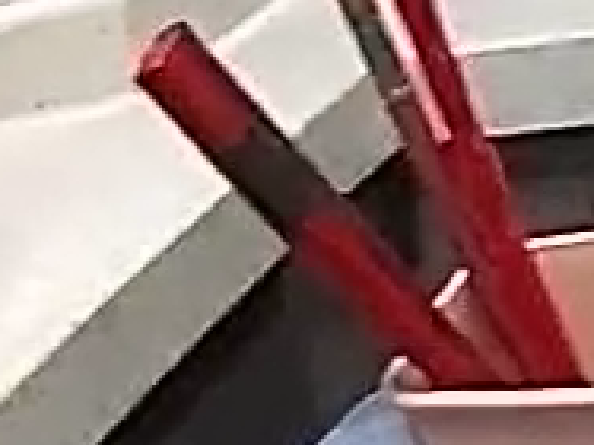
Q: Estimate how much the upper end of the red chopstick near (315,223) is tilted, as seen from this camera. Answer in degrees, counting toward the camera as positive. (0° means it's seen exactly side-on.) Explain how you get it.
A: Ends: upper (152,38); lower (483,406)
Axis, lower to upper (right, down, forward): (-0.62, -0.64, -0.45)
Result: 28
